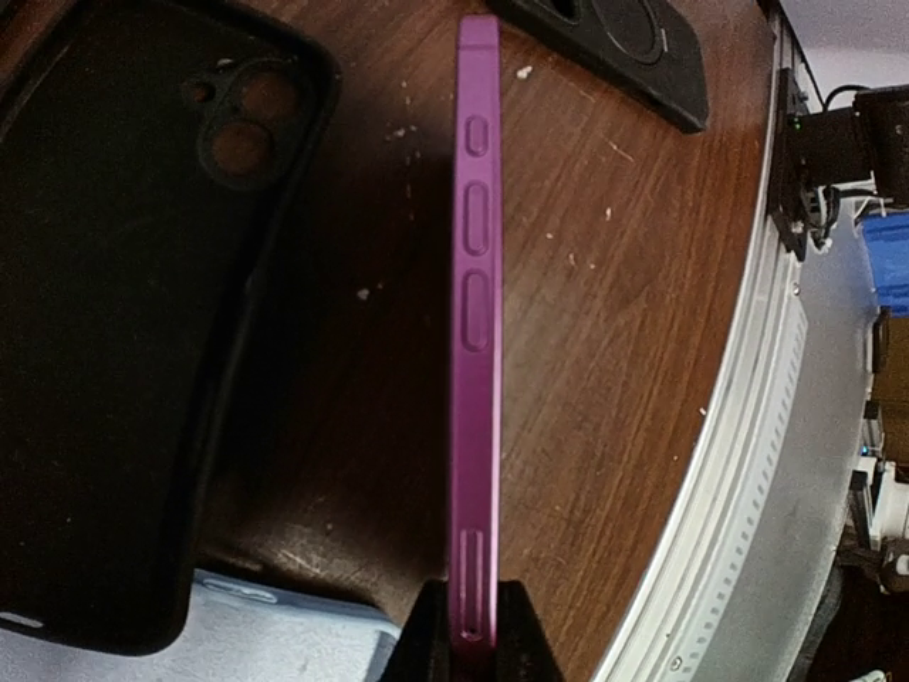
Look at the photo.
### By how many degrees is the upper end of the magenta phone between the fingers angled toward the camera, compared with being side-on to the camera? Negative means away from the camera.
-7

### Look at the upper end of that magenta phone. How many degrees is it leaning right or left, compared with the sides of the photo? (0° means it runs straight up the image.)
0°

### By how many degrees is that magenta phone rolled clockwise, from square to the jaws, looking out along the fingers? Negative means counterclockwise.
0

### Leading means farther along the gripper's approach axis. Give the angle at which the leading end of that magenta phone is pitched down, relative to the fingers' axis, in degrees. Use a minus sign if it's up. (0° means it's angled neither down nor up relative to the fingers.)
-63

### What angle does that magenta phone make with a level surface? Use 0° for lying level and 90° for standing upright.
4°

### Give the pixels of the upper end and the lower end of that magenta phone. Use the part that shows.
(479, 16) and (473, 678)

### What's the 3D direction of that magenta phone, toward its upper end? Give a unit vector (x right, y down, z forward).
(0.01, -1.00, 0.08)

